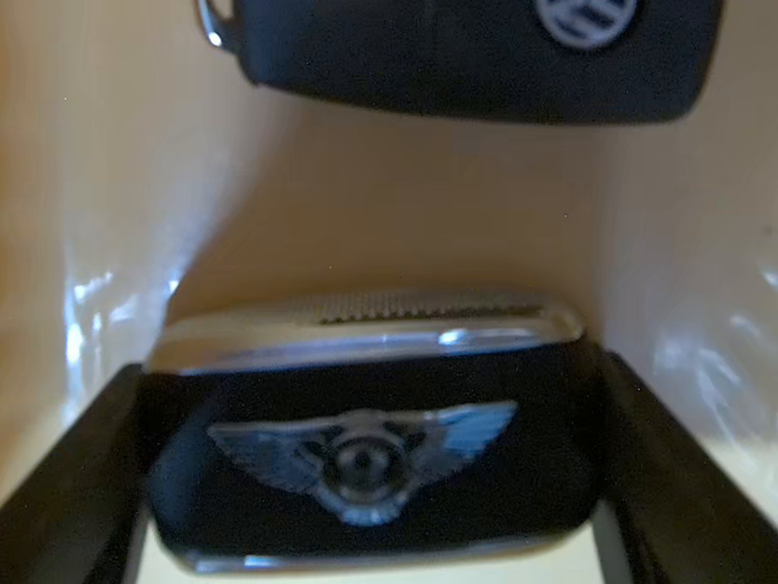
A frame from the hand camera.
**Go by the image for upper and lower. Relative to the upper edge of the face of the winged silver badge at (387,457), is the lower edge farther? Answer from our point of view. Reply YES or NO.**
YES

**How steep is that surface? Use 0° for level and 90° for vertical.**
10 degrees.

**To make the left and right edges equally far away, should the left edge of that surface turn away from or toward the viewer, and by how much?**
Turn it away from the viewer by 4 degrees.

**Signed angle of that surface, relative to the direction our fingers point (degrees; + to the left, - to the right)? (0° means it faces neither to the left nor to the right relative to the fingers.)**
-1

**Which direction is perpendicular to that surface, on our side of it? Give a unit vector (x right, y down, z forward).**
x=0.07, y=0.34, z=-0.94

